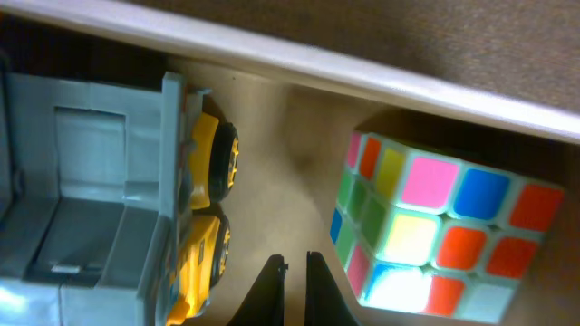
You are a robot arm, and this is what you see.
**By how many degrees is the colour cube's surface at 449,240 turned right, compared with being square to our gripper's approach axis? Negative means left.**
4

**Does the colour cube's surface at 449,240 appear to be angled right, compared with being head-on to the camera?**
yes

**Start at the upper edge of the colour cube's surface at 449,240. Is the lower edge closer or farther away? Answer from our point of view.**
farther away

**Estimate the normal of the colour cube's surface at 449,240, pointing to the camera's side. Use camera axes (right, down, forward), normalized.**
[0.07, 0.27, -0.96]

